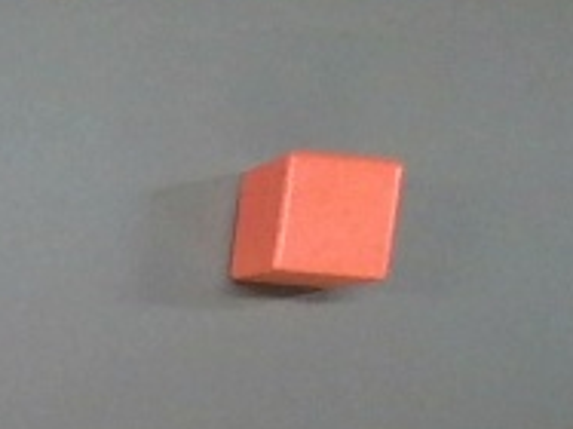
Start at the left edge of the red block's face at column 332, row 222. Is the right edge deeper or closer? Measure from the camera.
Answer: Deeper
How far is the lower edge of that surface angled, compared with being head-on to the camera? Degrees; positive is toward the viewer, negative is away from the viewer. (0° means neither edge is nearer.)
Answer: 3
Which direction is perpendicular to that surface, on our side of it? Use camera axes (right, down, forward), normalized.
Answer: [0.42, -0.06, -0.90]
